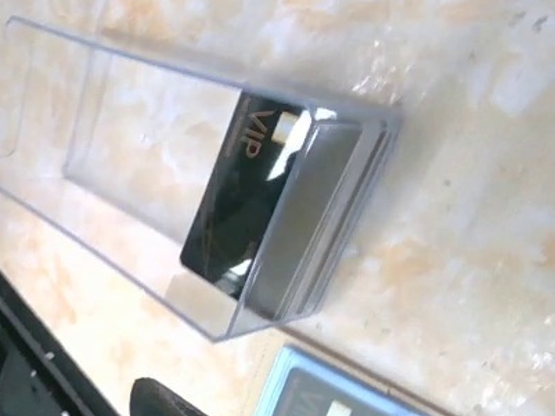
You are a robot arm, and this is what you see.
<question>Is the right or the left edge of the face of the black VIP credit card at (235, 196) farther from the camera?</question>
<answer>the left edge</answer>
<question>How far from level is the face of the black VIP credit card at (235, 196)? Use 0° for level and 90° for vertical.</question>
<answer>6°</answer>
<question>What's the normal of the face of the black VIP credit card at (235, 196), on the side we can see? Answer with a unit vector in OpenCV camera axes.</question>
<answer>(-0.63, -0.01, -0.77)</answer>
